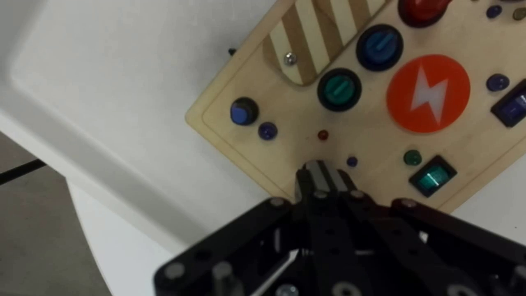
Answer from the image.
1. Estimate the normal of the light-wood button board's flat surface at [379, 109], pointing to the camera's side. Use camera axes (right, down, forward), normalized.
x=-0.10, y=0.25, z=-0.96
